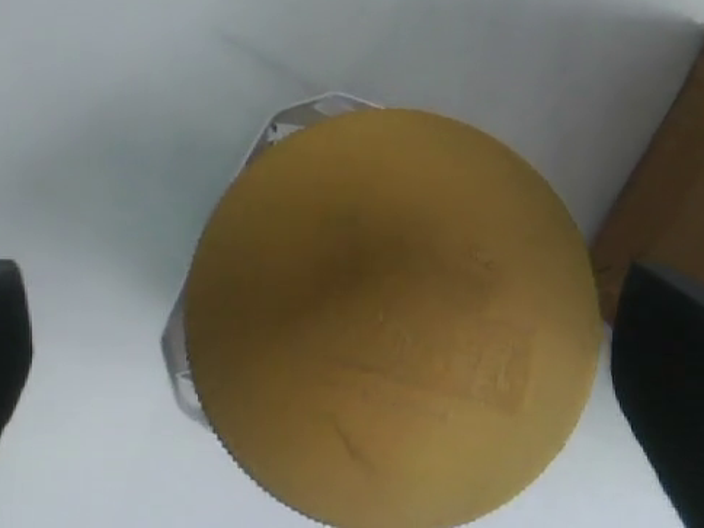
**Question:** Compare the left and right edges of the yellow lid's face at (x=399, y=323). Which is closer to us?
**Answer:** The left edge

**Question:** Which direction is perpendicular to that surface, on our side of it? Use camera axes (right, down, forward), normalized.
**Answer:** (0.13, 0.00, -0.99)

